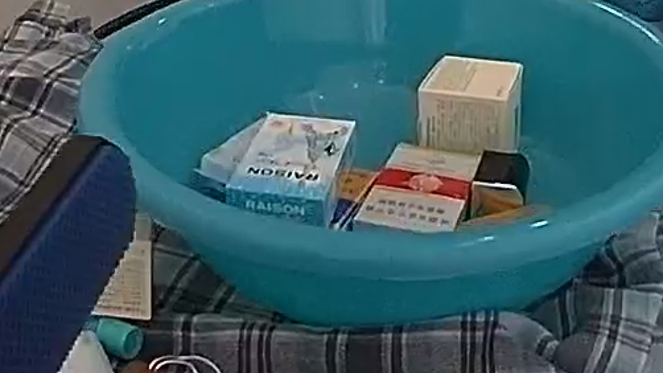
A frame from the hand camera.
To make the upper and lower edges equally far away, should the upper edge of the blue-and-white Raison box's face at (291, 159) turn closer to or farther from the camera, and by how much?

turn it closer to the camera by 59°

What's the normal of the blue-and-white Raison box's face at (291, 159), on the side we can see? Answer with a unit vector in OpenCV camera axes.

x=-0.04, y=-0.84, z=-0.55

